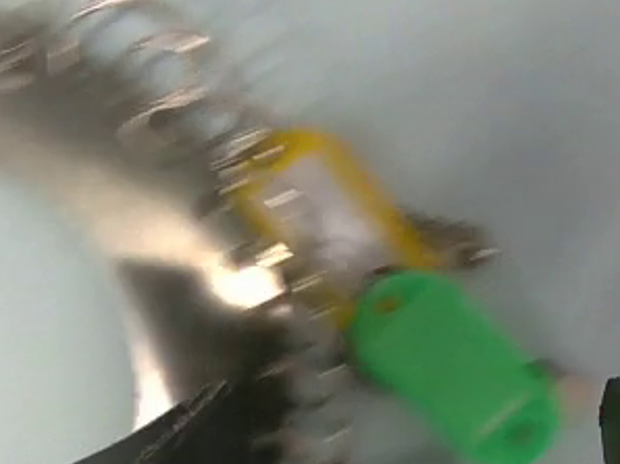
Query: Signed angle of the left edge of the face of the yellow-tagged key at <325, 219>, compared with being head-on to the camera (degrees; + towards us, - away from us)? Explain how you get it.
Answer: Normal (right, down, forward): (-0.05, -0.01, -1.00)
Result: -2
